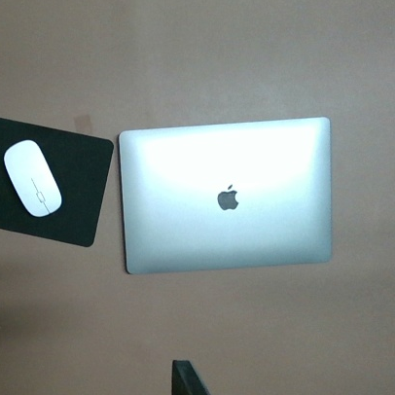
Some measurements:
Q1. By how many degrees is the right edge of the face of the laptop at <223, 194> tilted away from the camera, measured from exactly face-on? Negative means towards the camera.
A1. 18

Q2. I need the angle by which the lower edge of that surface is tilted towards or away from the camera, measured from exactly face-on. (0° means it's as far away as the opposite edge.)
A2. 0°

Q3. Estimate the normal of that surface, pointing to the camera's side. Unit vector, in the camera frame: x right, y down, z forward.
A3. [0.25, 0.01, -0.97]

